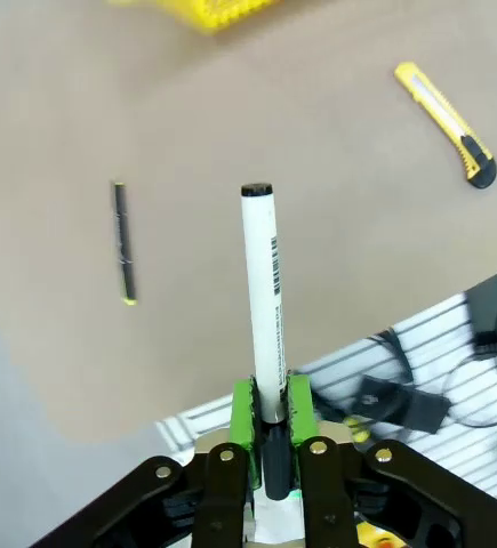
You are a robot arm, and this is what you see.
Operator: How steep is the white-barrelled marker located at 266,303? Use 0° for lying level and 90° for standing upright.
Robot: 10 degrees
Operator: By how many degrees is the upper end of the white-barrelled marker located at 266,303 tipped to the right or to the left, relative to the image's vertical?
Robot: 4 degrees to the left
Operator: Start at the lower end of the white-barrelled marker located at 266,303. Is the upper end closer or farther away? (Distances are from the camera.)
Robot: Closer
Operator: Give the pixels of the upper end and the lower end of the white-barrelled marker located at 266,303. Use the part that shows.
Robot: 257,183 and 274,423
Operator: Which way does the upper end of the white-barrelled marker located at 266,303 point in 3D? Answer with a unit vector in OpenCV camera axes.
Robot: x=-0.08, y=-0.93, z=-0.36
